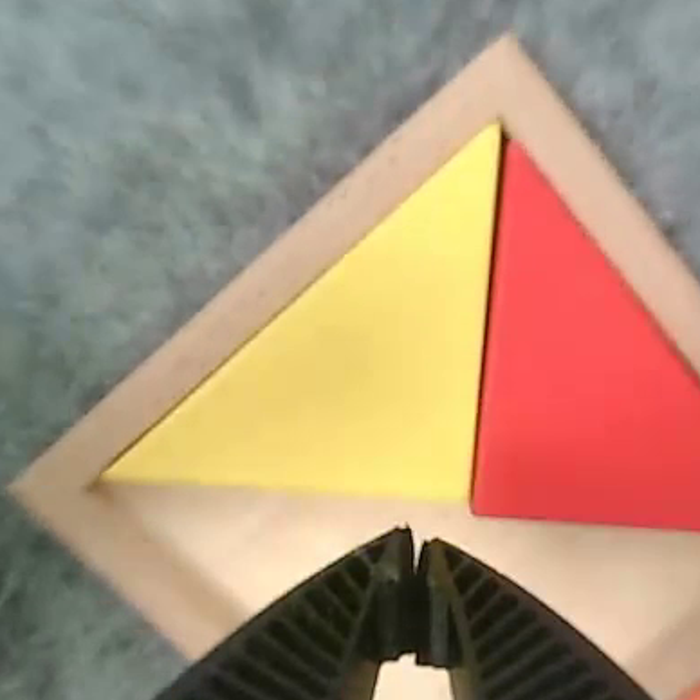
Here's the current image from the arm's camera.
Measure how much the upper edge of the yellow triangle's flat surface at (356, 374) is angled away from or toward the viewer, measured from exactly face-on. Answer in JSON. {"direction": "toward", "degrees": 10}
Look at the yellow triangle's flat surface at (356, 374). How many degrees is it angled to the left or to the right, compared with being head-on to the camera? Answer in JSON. {"direction": "left", "degrees": 5}
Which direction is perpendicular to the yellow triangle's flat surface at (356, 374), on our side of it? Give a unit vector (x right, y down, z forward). [-0.09, 0.14, -0.99]
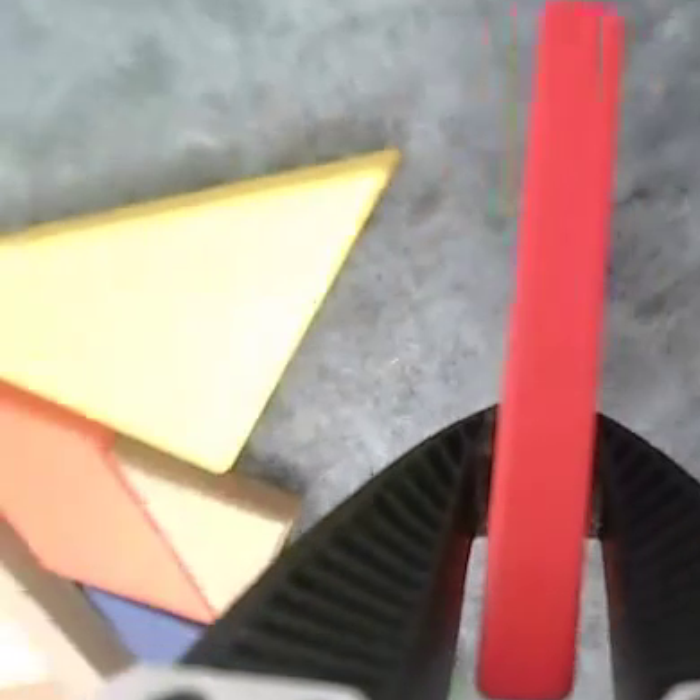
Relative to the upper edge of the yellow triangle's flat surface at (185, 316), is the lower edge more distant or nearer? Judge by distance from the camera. More distant
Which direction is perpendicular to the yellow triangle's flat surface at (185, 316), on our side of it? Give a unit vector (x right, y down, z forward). [-0.28, 0.55, -0.79]
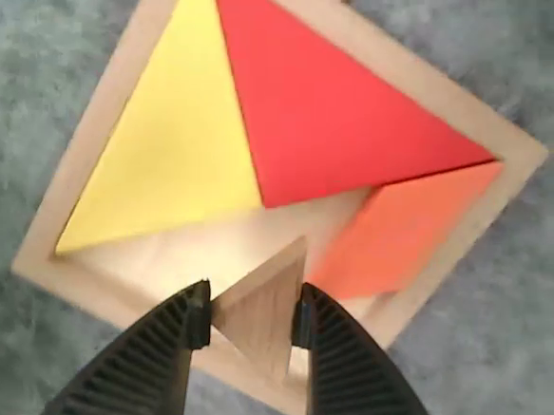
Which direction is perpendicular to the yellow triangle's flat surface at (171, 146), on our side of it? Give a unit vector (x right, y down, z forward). [0.02, 0.26, -0.96]
